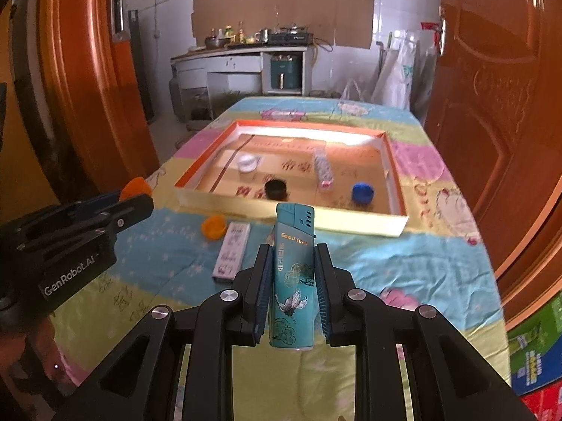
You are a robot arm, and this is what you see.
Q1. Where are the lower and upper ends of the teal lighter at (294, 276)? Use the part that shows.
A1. (293, 349) and (294, 203)

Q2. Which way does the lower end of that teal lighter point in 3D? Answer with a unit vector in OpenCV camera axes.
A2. x=-0.04, y=0.89, z=-0.45

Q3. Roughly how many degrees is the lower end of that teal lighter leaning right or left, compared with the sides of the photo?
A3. left by 1°

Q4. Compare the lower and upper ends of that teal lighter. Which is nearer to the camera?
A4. the lower end

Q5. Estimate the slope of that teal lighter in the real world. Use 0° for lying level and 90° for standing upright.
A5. 18°

